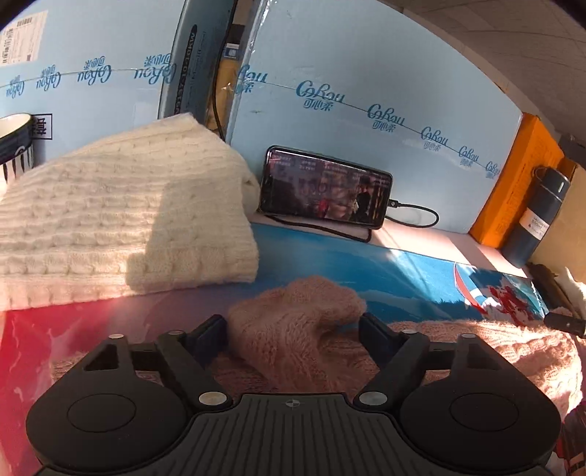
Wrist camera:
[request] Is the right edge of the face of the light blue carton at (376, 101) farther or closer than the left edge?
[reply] farther
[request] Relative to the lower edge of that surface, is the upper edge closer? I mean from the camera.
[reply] yes
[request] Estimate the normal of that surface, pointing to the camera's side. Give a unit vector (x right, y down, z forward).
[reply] [0.25, 0.55, -0.79]
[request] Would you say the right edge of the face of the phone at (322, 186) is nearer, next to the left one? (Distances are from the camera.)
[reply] no
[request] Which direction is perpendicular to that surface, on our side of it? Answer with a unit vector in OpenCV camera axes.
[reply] [0.25, 0.28, -0.93]
